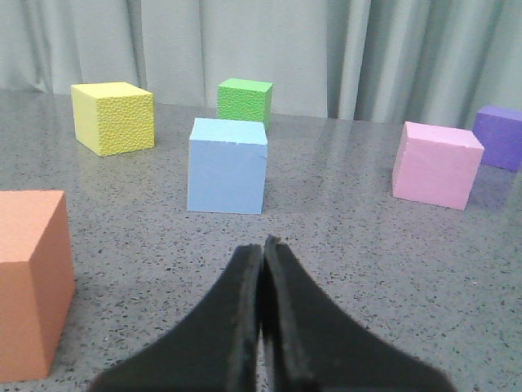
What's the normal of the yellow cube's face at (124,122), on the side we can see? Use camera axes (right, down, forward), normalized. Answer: [0.68, 0.38, -0.63]
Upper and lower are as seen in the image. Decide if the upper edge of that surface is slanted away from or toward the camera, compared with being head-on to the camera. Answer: toward
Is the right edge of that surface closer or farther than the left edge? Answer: farther
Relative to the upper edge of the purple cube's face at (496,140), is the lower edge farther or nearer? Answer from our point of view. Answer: farther
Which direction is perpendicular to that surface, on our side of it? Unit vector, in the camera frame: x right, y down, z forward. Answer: [-0.58, 0.32, -0.75]
